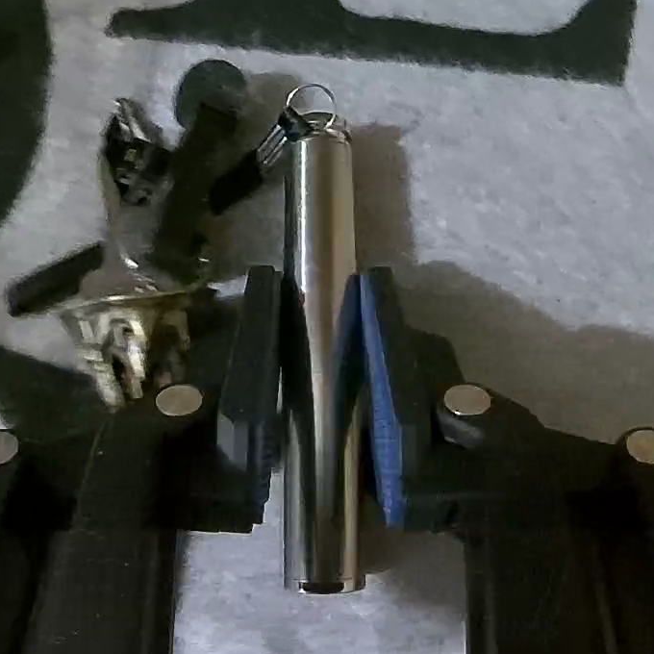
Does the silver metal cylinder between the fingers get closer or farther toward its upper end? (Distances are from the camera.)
farther
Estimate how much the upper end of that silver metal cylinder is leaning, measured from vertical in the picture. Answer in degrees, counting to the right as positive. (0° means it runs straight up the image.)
-1
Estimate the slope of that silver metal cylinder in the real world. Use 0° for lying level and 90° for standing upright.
2°
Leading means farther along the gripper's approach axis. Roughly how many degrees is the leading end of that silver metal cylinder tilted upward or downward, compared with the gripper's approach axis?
43° up
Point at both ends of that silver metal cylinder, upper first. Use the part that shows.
[317, 115] and [322, 593]
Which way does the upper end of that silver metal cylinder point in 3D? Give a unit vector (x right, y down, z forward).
(-0.02, -0.97, 0.25)
